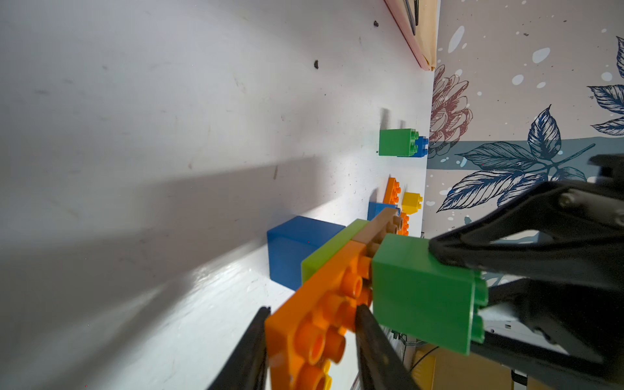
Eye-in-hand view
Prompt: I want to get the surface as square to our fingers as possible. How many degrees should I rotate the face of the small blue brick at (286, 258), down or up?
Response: Turn it down by 13°

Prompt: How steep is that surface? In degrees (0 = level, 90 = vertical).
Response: 78°

